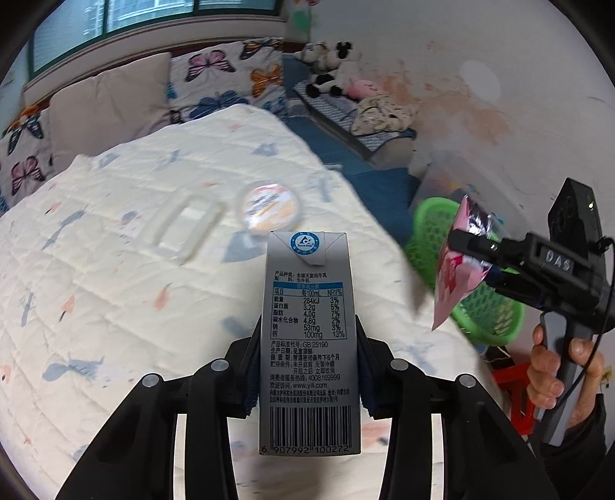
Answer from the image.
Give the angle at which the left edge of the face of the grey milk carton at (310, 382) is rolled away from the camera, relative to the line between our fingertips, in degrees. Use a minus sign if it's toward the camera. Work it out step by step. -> Normal (right, down, forward): [0.03, -0.59, -0.81]
Line between the fingertips: [1.00, 0.01, 0.02]
Result: -1
